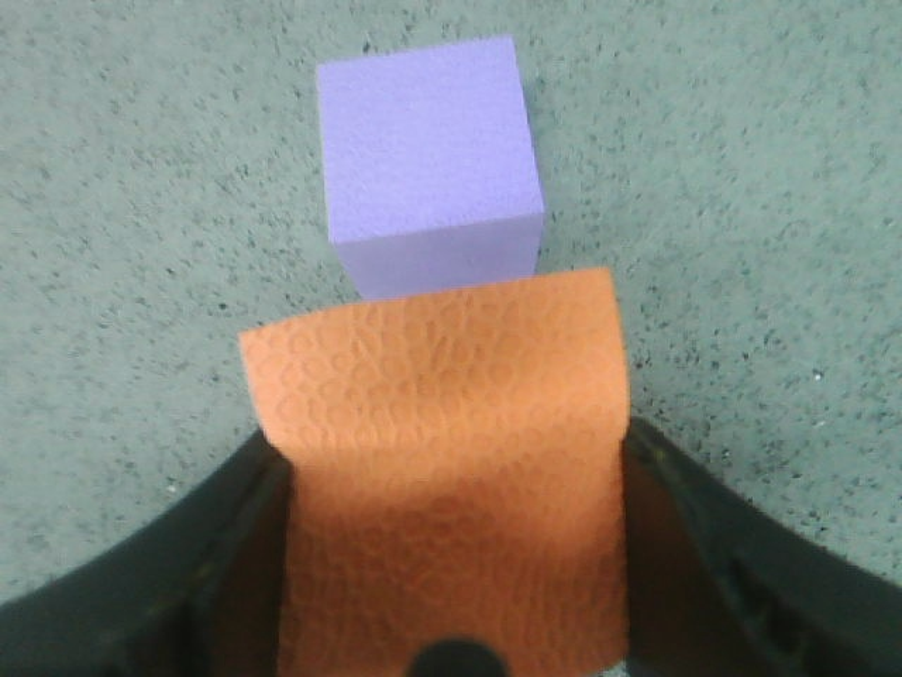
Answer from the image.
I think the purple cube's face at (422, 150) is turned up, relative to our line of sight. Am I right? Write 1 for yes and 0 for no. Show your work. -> Normal (right, down, forward): x=-0.04, y=-0.30, z=-0.95
Result: 1
